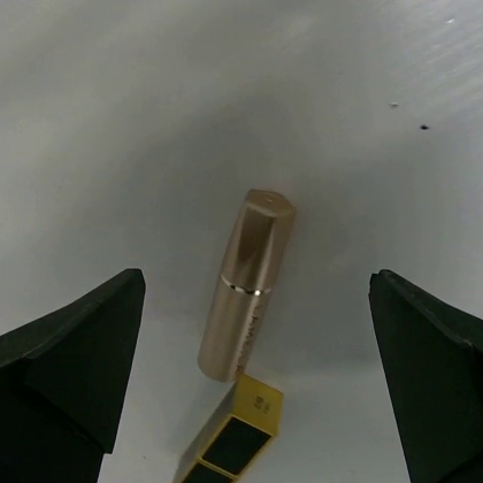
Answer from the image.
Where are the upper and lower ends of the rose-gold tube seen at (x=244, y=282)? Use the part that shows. (x=272, y=191) and (x=215, y=379)
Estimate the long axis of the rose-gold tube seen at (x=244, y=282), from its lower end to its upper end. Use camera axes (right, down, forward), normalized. x=0.23, y=-0.84, z=-0.49
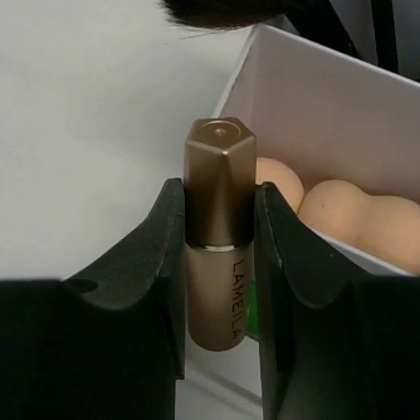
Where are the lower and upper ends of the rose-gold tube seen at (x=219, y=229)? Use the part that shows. (x=218, y=350) and (x=219, y=118)
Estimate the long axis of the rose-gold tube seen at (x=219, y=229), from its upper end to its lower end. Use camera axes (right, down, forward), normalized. x=0.01, y=0.88, z=0.47
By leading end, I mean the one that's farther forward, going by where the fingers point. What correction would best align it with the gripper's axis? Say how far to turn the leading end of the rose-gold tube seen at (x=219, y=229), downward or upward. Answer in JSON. {"turn": "down", "degrees": 59}
